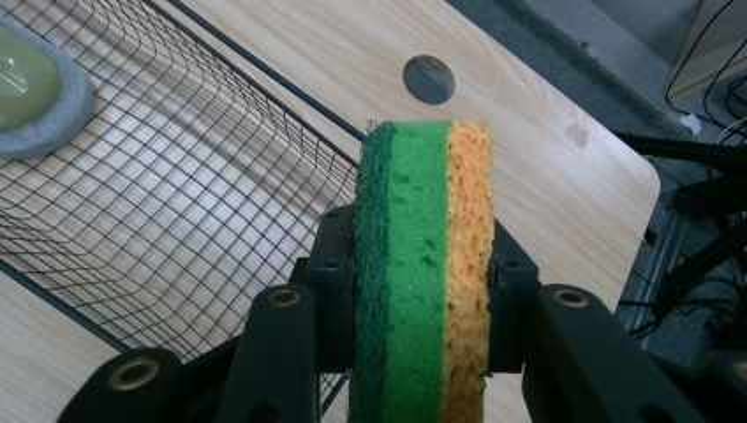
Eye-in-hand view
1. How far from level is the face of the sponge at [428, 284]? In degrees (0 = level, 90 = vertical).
12 deg
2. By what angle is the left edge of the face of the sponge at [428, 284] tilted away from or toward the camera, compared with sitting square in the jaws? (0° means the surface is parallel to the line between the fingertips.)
3 deg toward
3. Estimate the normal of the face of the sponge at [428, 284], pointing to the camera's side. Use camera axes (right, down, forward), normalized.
x=0.07, y=-0.13, z=-0.99
